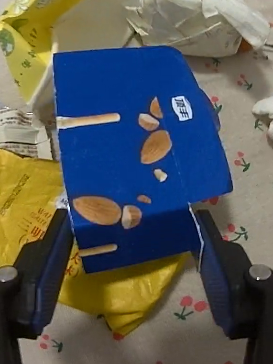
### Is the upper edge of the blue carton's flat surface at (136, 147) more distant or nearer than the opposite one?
more distant

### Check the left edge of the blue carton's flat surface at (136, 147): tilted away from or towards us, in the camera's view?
towards

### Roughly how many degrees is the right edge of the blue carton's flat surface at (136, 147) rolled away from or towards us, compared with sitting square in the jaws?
away by 6 degrees

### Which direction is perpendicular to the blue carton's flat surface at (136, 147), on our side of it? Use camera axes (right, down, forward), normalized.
[0.14, -0.32, -0.94]

